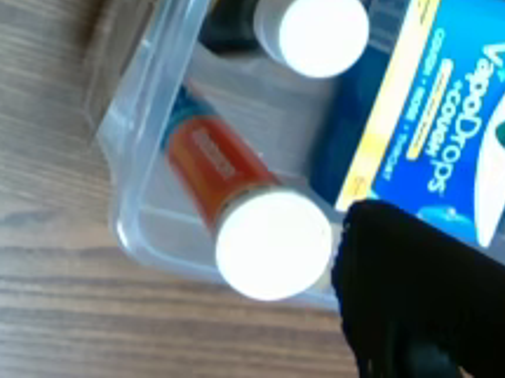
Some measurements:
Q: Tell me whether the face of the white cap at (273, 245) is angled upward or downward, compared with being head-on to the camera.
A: downward
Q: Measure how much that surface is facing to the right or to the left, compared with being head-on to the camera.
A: 22 deg to the right
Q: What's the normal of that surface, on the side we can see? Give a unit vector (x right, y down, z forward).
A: [0.32, 0.41, -0.85]
